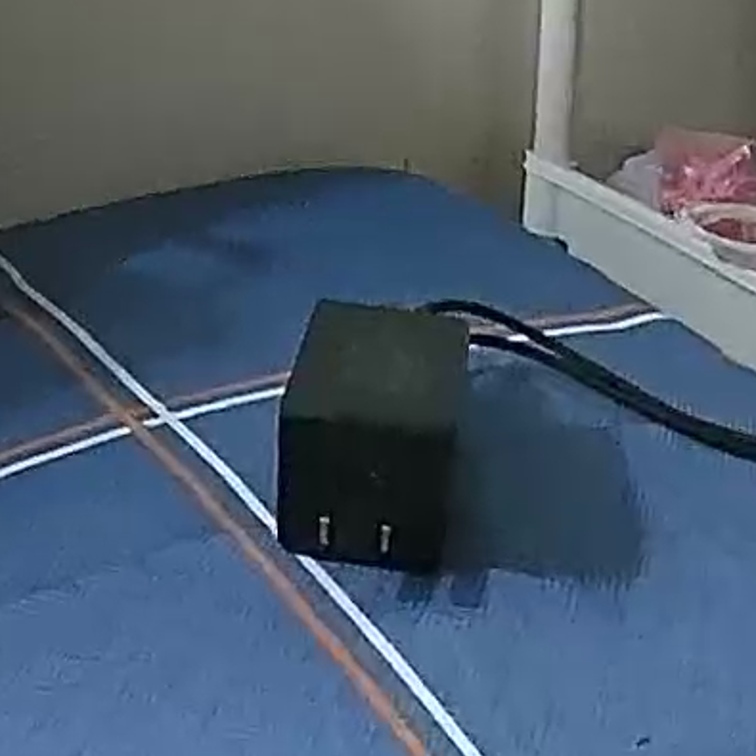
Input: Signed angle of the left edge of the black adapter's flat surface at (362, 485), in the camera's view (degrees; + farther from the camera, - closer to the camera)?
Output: 6
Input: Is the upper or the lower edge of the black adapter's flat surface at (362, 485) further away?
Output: lower
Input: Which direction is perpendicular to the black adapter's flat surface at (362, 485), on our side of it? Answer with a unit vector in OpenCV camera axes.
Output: [-0.07, 0.41, -0.91]
